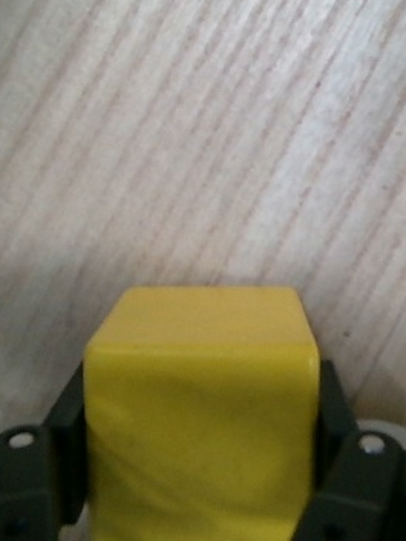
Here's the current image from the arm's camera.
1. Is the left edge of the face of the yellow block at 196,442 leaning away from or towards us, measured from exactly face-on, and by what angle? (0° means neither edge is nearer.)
Away by 5 degrees
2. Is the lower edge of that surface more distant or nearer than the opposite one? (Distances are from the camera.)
More distant
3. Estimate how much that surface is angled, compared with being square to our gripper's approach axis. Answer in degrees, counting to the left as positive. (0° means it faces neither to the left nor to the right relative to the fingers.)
0
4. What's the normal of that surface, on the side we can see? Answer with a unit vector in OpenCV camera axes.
(-0.07, 0.18, -0.98)
